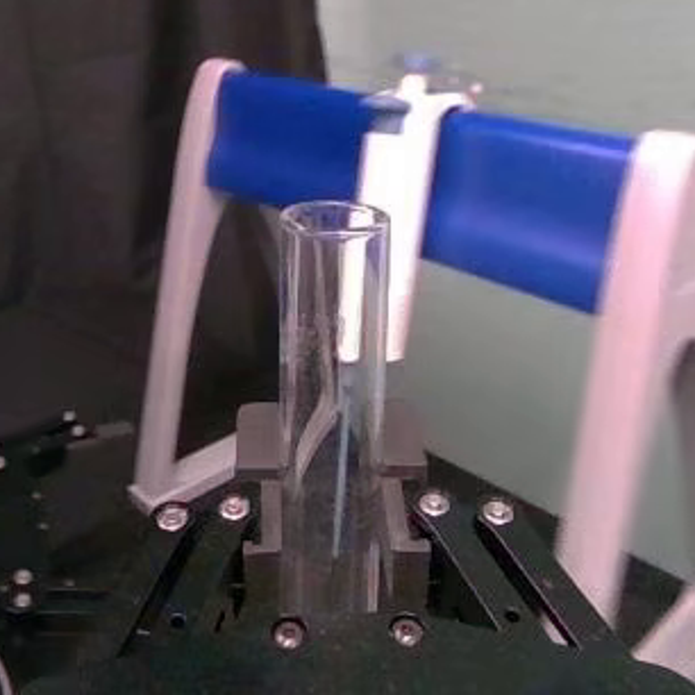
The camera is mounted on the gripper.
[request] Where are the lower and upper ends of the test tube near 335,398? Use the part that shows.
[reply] 332,615 and 339,203
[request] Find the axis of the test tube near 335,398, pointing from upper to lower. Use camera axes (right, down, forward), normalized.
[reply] (-0.03, 0.94, 0.35)
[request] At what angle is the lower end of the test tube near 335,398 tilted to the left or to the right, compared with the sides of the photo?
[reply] Left by 1 degree.
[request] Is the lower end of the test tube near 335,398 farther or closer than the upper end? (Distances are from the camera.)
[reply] Farther.
